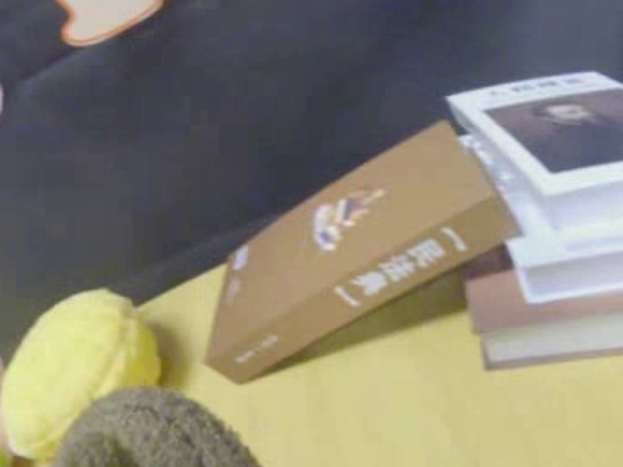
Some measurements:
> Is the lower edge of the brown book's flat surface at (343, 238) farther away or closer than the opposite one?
Closer
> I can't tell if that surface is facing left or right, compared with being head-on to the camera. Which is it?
Left
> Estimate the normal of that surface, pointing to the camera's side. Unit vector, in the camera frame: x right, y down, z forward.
[-0.67, -0.64, -0.39]
